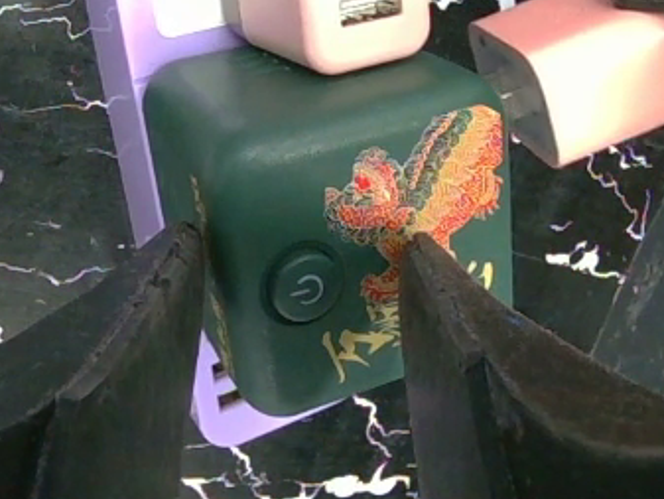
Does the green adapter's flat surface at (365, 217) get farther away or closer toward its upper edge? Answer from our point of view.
closer
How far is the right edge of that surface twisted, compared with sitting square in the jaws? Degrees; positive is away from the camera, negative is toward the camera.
22
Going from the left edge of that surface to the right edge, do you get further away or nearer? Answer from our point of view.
further away
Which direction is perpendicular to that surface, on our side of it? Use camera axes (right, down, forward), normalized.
x=0.39, y=0.38, z=-0.84
